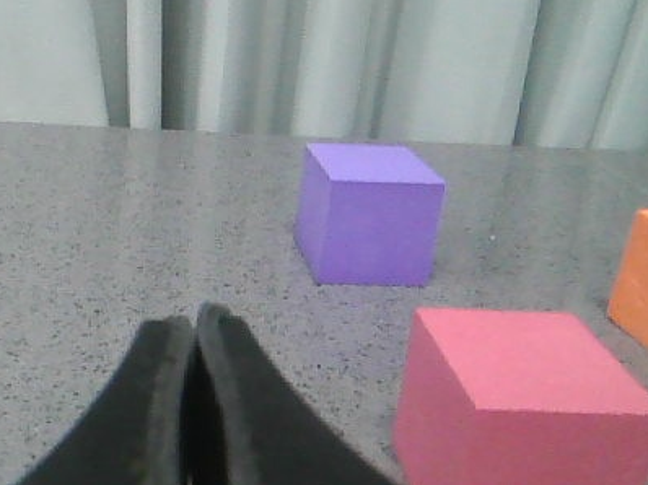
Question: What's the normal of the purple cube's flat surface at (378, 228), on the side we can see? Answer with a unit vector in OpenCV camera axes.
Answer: x=0.24, y=0.43, z=-0.87

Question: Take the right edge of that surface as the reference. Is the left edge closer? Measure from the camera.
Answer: Yes

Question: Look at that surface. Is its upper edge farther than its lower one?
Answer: No

